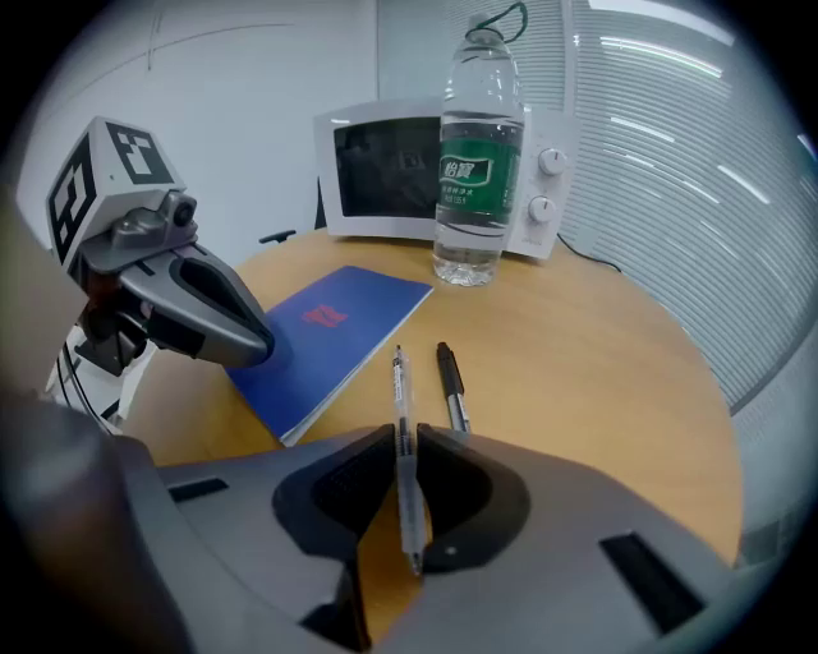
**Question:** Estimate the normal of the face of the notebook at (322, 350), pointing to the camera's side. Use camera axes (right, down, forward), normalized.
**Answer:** (-0.01, -0.75, -0.66)

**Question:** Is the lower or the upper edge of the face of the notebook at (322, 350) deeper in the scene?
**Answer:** The upper edge

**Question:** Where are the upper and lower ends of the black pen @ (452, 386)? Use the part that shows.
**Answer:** (441, 342) and (462, 433)

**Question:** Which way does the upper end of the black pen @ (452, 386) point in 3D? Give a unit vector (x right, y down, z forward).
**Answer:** (-0.07, -0.70, 0.71)

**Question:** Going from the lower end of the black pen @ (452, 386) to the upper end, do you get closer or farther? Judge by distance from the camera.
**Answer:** Farther

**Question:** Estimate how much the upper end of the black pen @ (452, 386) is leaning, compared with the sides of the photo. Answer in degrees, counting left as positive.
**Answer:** 13

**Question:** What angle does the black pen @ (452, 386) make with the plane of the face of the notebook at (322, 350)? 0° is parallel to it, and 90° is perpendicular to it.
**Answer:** 3 deg

